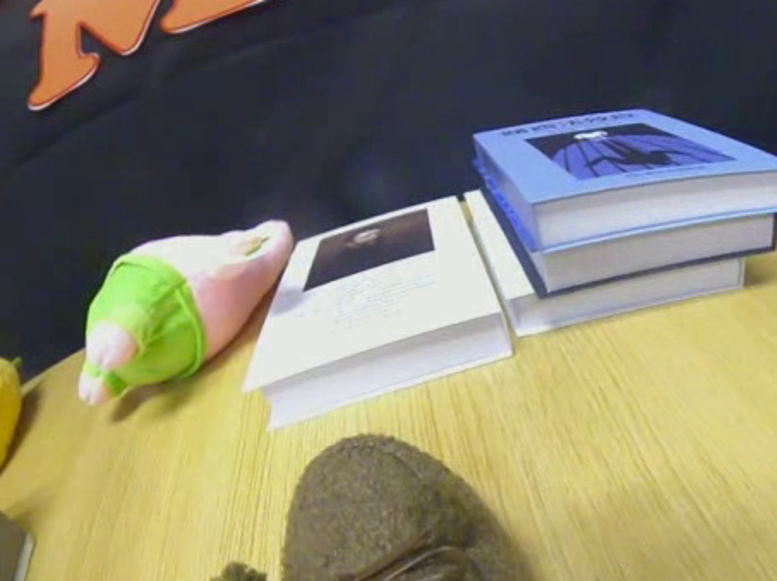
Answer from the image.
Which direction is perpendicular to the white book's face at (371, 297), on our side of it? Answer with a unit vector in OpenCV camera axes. x=-0.32, y=-0.84, z=-0.44
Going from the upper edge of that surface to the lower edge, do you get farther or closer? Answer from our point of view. closer
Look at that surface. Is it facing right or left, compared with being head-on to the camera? left
